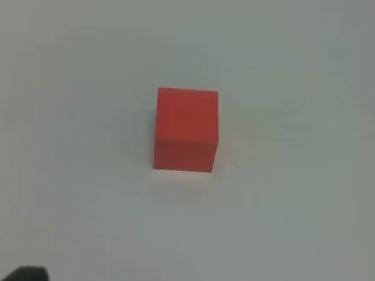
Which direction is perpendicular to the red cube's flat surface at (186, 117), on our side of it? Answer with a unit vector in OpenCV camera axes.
x=0.07, y=-0.55, z=-0.83
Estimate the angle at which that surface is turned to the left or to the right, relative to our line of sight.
5° right.
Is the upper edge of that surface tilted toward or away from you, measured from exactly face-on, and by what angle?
36° away.
